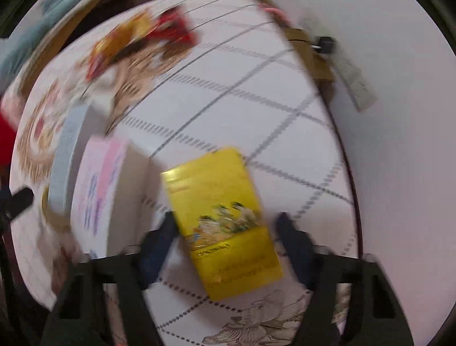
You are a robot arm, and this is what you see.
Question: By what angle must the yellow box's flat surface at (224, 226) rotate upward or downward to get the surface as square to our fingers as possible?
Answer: turn it 26 degrees downward

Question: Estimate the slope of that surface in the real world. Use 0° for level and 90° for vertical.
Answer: 4 degrees

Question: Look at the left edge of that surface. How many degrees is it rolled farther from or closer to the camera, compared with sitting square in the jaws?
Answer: 2 degrees closer to the camera

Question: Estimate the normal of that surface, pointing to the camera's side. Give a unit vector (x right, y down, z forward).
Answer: (0.04, -0.17, -0.98)

